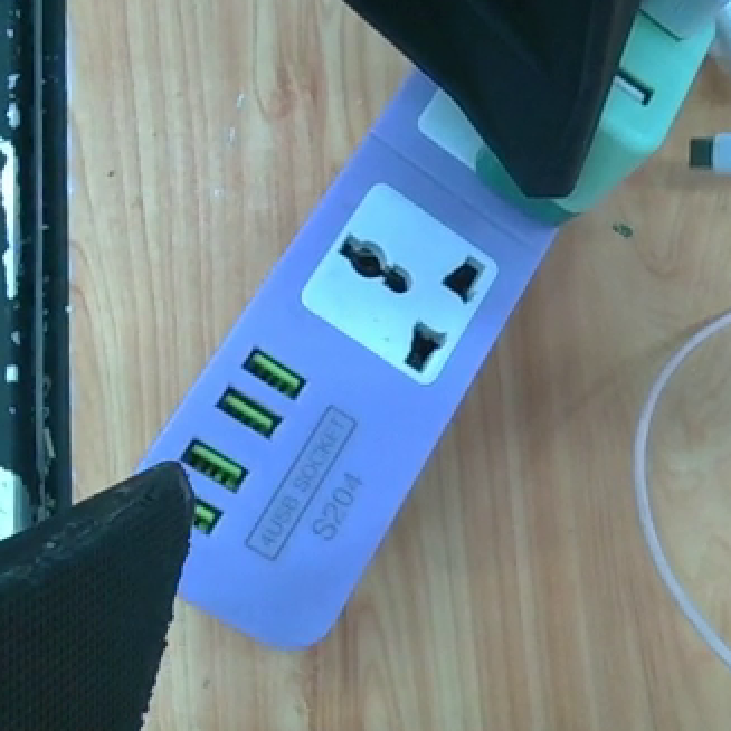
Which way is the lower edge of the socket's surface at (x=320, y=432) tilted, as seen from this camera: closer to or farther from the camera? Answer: Closer
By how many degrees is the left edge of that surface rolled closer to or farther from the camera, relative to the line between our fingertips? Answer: 19 degrees closer
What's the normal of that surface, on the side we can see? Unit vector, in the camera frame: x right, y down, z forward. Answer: [0.18, -0.21, -0.96]
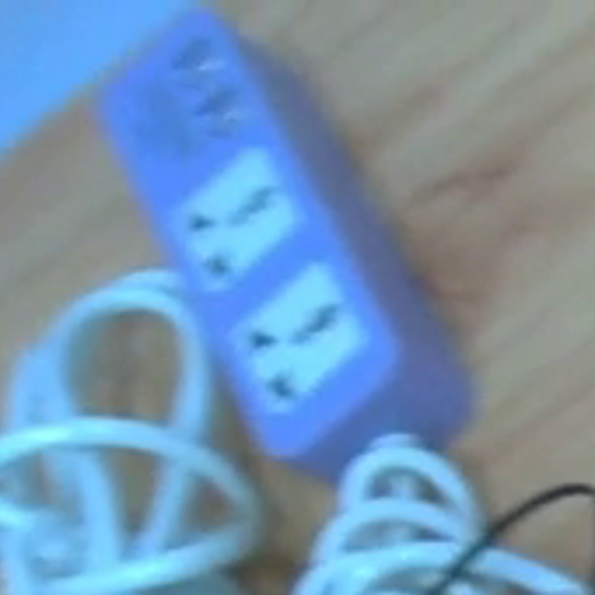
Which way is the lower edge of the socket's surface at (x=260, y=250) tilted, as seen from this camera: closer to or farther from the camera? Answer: Closer
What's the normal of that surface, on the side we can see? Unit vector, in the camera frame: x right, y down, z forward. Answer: [-0.67, -0.43, -0.60]
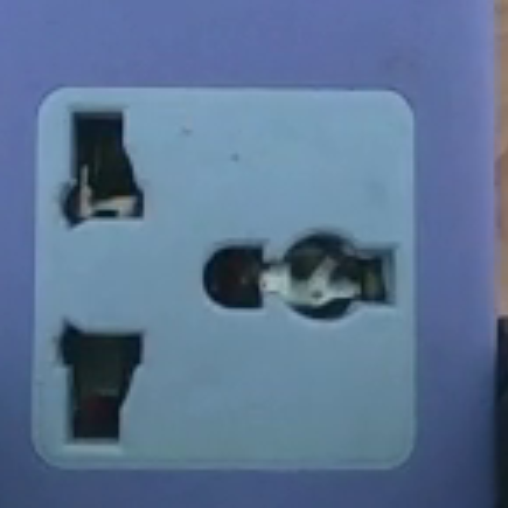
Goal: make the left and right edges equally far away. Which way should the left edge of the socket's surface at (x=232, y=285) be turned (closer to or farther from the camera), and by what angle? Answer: 0 degrees
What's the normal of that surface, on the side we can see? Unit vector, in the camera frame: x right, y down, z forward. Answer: [0.01, 0.08, -1.00]
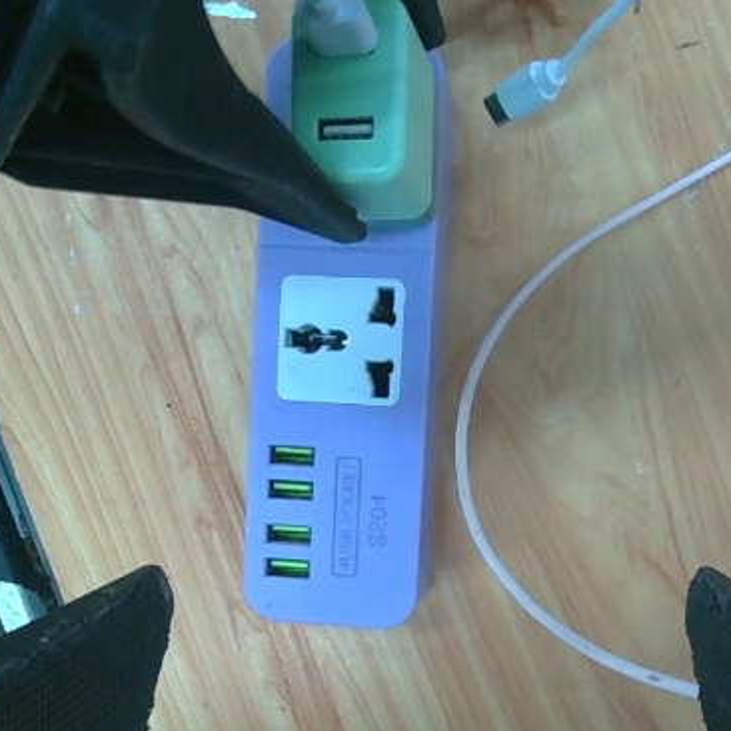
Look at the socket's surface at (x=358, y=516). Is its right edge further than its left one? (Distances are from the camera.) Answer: No
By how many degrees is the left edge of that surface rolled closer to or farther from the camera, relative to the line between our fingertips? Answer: 2 degrees farther
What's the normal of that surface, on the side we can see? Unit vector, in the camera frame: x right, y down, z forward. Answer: [-0.15, 0.02, -0.99]
